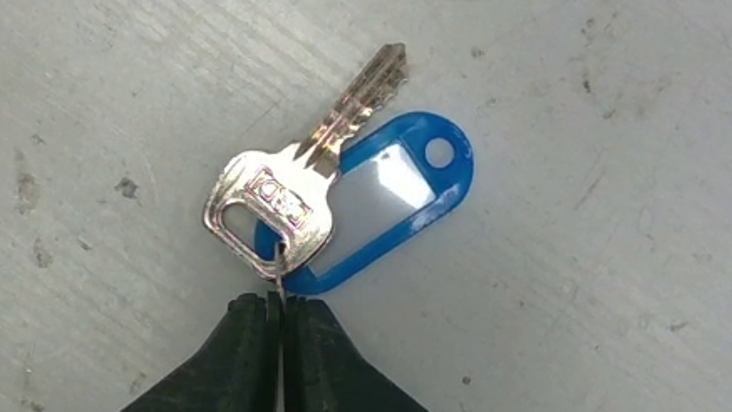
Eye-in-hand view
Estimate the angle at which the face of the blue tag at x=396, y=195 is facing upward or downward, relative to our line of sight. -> Down by 4 degrees.
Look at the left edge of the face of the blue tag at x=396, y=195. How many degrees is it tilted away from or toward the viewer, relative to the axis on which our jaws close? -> Toward by 1 degree.
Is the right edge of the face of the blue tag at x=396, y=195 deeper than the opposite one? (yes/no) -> Yes.
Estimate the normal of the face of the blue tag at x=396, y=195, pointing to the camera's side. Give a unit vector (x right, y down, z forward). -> x=0.12, y=0.09, z=-0.99
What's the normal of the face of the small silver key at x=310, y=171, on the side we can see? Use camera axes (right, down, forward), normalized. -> x=0.11, y=-0.03, z=-0.99
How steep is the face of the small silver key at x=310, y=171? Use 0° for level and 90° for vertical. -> 7 degrees.
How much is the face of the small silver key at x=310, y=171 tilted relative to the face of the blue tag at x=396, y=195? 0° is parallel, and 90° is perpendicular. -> 7 degrees.
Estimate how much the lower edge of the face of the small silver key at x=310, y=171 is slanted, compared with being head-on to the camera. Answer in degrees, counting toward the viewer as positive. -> 4
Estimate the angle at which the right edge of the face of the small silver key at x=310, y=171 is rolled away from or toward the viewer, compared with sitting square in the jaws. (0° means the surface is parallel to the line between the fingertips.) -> 0 degrees.
